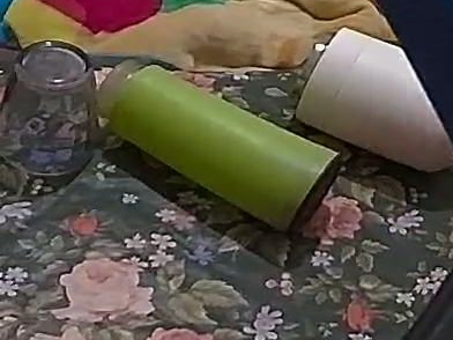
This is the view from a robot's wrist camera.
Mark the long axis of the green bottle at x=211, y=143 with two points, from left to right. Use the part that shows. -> x=103, y=78 and x=321, y=201
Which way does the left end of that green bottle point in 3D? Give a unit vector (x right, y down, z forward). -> (-0.81, -0.52, 0.27)
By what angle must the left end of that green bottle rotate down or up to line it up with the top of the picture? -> Turn it 29° down
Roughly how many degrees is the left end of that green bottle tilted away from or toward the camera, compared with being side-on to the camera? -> 19° away
